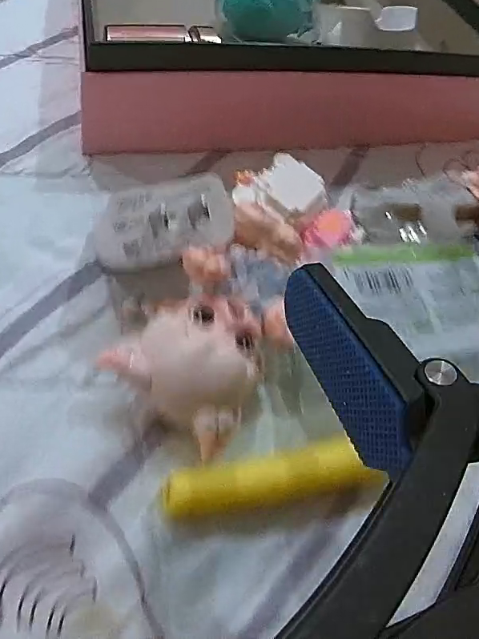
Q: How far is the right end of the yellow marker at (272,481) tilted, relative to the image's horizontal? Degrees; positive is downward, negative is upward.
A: -13
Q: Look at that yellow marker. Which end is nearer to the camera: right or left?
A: left
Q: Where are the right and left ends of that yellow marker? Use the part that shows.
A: (381,450) and (160,500)
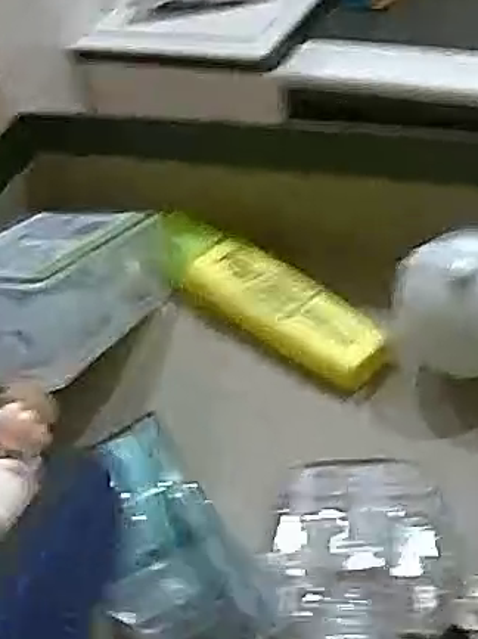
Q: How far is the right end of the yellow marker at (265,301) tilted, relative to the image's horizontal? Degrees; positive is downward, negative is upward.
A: 33
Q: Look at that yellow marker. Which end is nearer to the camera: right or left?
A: right
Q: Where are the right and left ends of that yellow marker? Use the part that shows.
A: (377,373) and (155,227)
